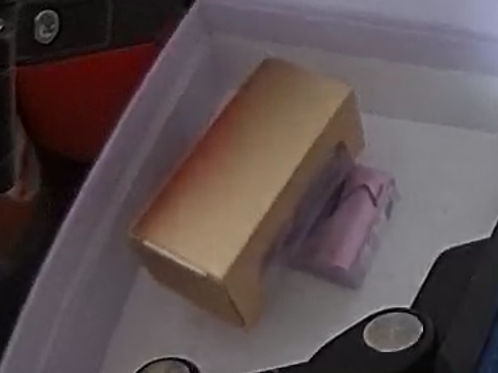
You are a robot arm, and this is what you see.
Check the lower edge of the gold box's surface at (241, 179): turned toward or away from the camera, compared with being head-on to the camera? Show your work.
Normal (right, down, forward): [-0.21, -0.60, -0.77]
Result: Toward the camera.
